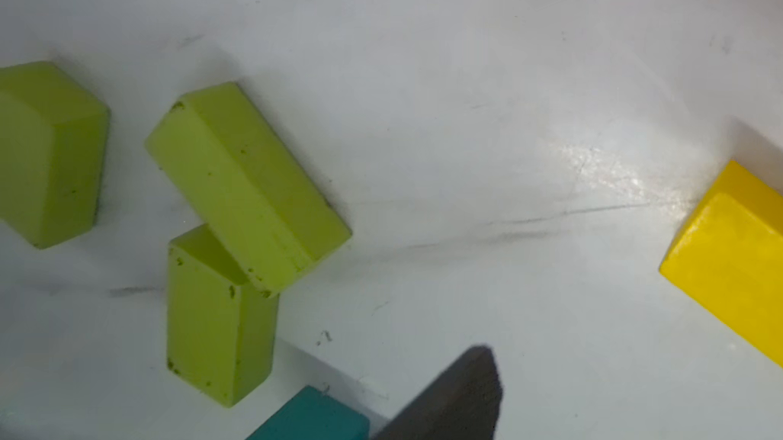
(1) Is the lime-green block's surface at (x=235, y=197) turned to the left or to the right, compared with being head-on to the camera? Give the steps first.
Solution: Normal (right, down, forward): [-0.65, 0.45, -0.62]
Result: Left
